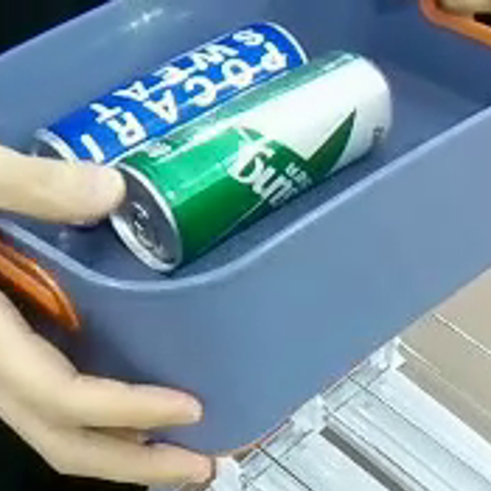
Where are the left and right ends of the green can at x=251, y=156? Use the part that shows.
x=117, y=237 and x=387, y=82
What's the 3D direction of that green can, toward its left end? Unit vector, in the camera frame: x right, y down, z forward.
[-0.72, 0.48, -0.49]
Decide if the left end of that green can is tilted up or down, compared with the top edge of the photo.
down
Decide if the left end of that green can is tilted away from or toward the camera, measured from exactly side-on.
toward
